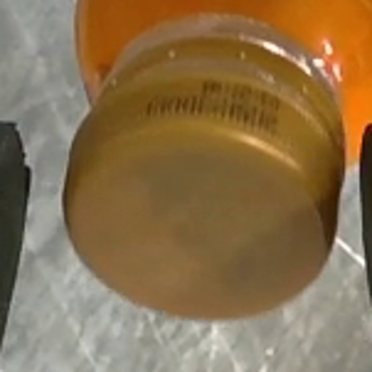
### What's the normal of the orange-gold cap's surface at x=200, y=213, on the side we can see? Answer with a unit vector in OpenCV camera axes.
(-0.13, 0.65, -0.75)

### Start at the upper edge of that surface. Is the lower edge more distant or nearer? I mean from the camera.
more distant

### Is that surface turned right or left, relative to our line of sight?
left

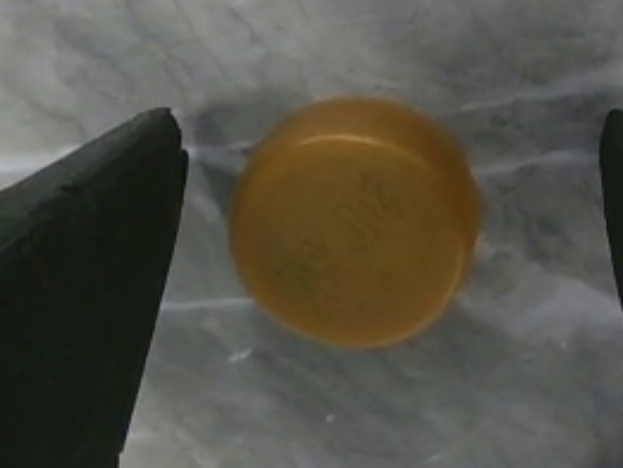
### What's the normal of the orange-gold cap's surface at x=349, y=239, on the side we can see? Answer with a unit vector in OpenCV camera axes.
(-0.20, 0.45, -0.87)

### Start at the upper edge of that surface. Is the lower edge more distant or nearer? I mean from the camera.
more distant

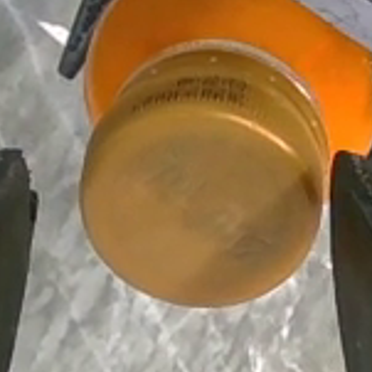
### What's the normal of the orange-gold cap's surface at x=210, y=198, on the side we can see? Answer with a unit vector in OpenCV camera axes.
(-0.16, 0.54, -0.83)

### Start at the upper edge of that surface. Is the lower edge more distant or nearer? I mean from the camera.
more distant

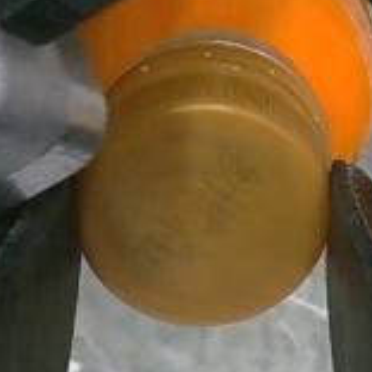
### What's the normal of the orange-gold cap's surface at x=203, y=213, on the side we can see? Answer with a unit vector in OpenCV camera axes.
(-0.04, 0.44, -0.90)

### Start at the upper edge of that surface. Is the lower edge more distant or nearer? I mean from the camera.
more distant

